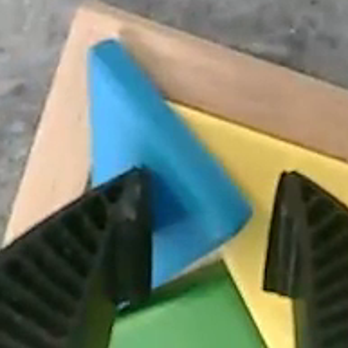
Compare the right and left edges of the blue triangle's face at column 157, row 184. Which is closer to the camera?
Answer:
Right.
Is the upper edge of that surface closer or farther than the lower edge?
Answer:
Closer.
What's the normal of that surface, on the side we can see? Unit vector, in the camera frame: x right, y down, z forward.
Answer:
(-0.52, 0.45, -0.72)
